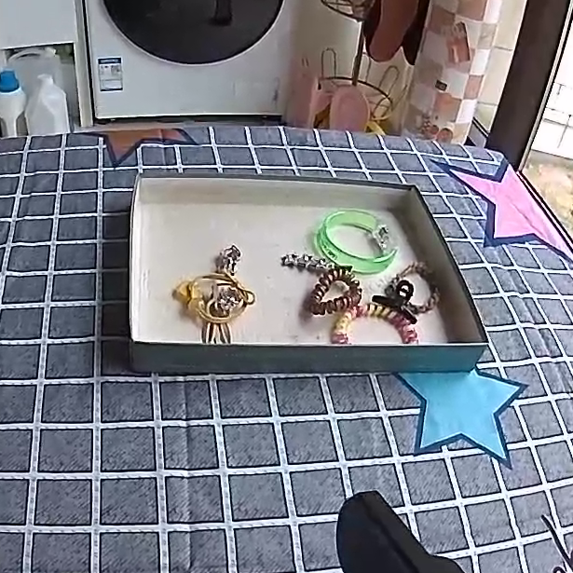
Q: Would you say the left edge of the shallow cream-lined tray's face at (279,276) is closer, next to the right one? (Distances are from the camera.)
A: yep
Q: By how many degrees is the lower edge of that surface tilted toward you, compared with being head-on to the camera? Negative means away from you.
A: 46
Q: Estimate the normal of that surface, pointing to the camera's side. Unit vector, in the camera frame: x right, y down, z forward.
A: [0.16, -0.70, -0.70]
